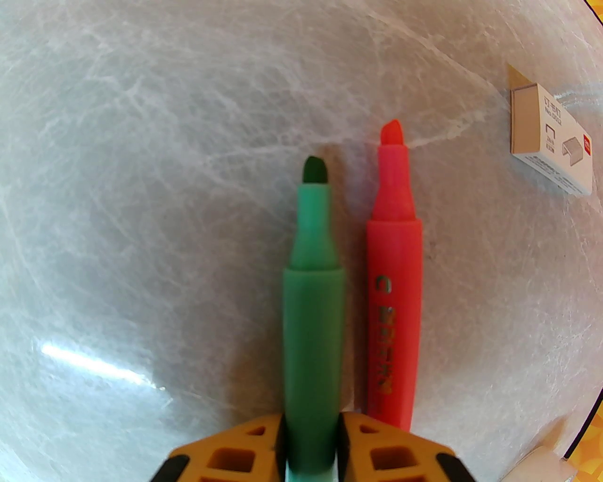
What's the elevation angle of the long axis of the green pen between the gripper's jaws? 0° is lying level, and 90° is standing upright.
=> 6°
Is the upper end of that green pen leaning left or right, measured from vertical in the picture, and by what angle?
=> right by 1°
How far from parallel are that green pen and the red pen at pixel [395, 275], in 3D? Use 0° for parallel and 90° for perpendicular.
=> 4°
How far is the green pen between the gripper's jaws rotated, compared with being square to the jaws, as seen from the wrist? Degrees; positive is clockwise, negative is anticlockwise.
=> 1
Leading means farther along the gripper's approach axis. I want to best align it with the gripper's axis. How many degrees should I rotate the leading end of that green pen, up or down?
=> turn it down by 67°
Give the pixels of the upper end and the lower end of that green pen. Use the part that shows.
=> [314, 156] and [310, 480]
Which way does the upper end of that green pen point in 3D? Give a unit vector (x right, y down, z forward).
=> [0.00, -1.00, -0.02]
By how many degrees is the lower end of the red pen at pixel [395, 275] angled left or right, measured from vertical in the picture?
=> left by 1°
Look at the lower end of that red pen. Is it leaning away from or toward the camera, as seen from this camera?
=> away
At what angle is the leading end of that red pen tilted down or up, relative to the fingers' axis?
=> up by 71°
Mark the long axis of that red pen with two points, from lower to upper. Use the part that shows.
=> [384, 430] and [389, 120]
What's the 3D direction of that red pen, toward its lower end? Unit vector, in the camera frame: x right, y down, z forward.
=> [0.04, 1.00, 0.08]
